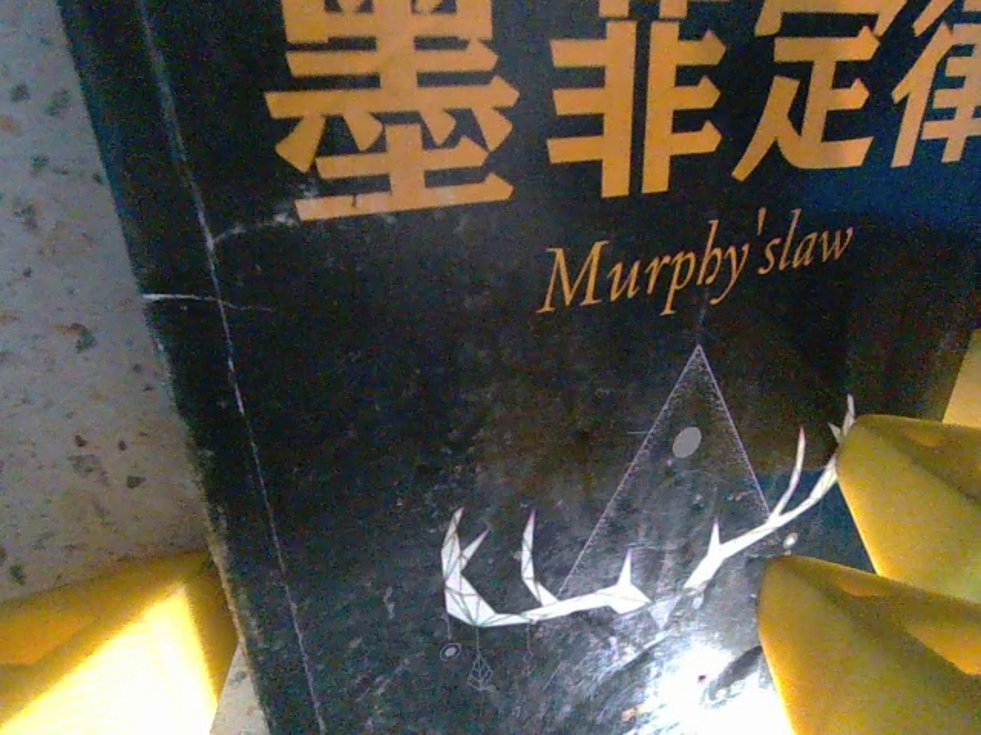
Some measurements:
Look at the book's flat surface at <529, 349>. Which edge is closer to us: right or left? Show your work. Normal (right, down, forward): x=0.39, y=0.37, z=-0.85
Result: Left
